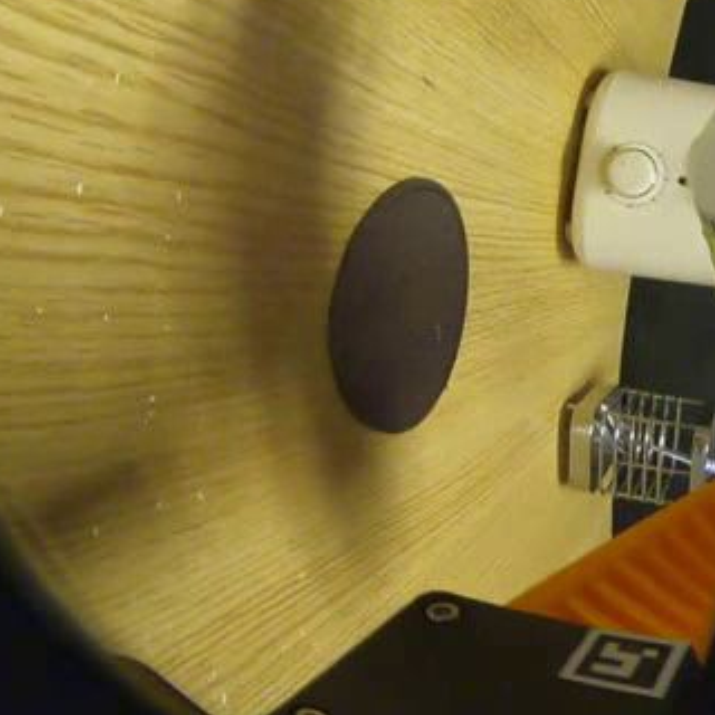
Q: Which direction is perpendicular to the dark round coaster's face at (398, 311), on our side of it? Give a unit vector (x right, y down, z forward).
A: (0.80, 0.22, -0.56)
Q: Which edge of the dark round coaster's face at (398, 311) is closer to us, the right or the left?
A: the left edge
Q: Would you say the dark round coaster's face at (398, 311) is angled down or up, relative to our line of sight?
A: down
